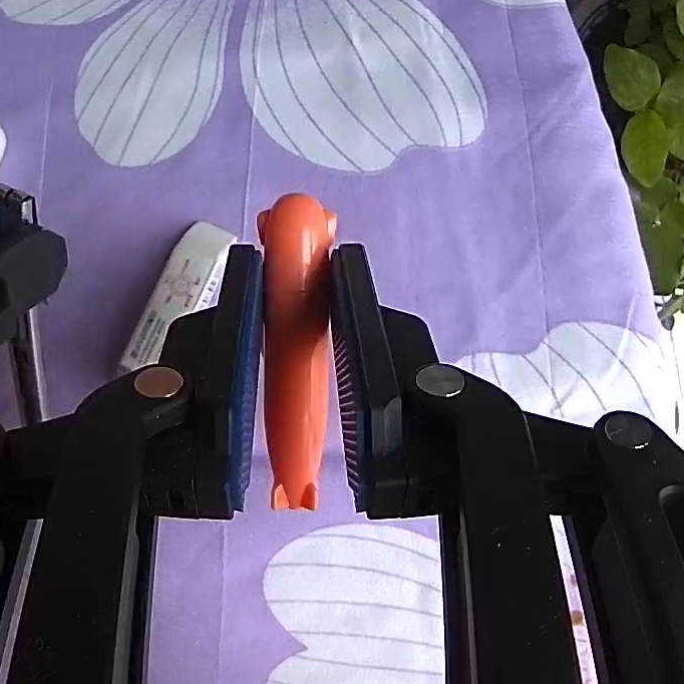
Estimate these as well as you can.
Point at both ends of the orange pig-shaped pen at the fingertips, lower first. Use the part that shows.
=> 300,510 and 293,194
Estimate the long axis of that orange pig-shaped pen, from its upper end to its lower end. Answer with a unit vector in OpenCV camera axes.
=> (0.02, 0.97, 0.24)
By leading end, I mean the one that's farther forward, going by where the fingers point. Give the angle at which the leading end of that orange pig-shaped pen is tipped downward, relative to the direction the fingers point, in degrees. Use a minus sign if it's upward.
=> -67
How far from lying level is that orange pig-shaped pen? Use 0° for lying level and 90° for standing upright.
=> 17 deg.
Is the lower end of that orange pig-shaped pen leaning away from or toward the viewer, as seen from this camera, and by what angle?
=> Away by 16 deg.
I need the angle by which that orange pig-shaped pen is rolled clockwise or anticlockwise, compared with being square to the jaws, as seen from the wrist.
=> Anticlockwise by 1 deg.
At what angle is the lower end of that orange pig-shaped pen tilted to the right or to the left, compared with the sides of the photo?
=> Right by 1 deg.
